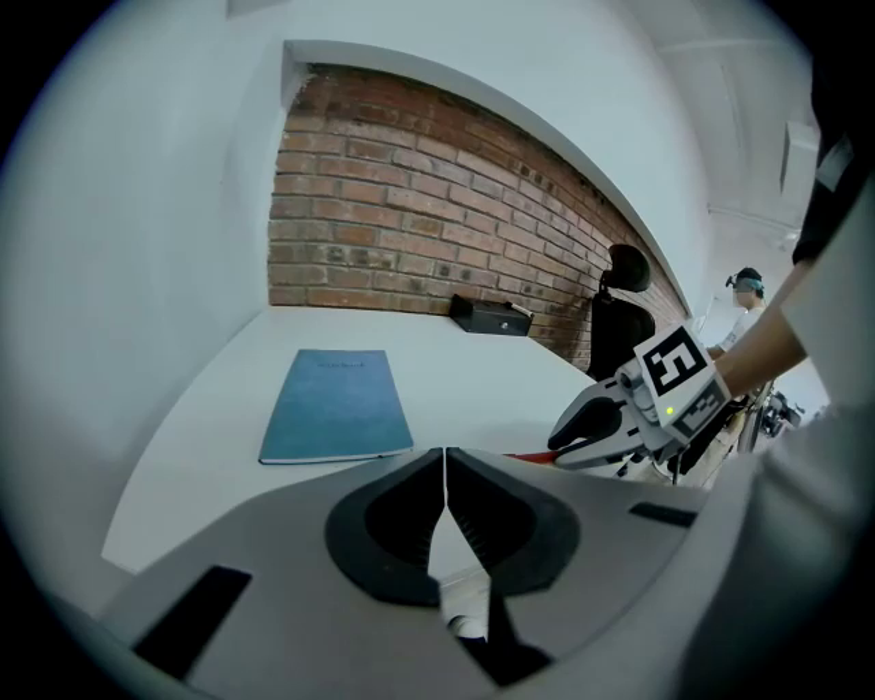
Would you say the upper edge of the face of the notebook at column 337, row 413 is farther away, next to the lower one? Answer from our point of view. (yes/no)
yes
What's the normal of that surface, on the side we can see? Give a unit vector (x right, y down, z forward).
(0.19, -0.88, -0.43)
